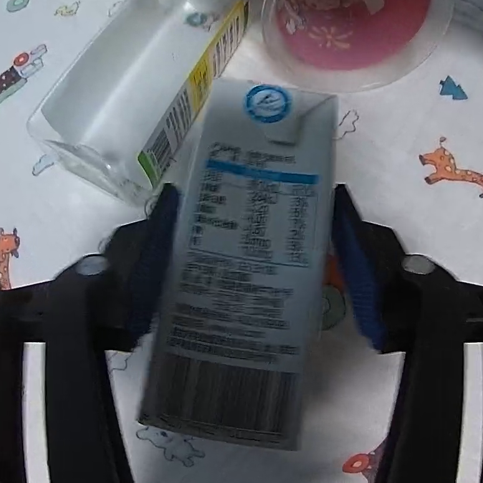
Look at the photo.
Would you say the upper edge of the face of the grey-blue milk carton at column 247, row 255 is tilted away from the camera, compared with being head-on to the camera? Yes.
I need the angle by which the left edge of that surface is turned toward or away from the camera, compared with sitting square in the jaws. Toward by 1°.
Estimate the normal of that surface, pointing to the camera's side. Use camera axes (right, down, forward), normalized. [0.01, -0.24, -0.97]
